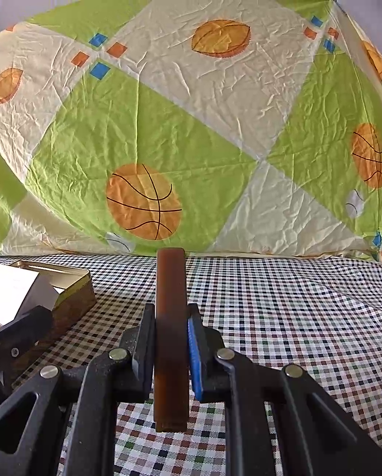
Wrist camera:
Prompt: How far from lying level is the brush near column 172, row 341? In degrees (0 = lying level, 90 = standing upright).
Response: 37 degrees.

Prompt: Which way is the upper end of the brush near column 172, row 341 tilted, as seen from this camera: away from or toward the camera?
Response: Away.

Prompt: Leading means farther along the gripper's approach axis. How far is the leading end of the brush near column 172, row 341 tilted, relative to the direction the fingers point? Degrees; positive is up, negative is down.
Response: 42

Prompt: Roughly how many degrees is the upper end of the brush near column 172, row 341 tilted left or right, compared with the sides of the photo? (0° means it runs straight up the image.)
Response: 1 degree left.

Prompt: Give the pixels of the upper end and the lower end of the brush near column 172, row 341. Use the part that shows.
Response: column 170, row 248 and column 173, row 432

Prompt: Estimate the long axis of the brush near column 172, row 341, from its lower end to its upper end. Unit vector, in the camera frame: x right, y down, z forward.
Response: (-0.07, -0.80, 0.60)

